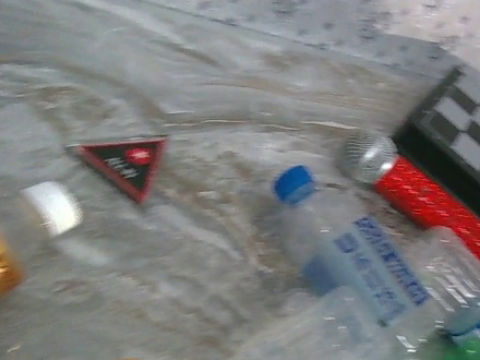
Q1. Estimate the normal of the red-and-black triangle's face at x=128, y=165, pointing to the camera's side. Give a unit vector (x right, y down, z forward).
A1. (0.29, -0.56, -0.78)

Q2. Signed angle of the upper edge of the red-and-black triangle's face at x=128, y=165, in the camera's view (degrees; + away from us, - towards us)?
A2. 36

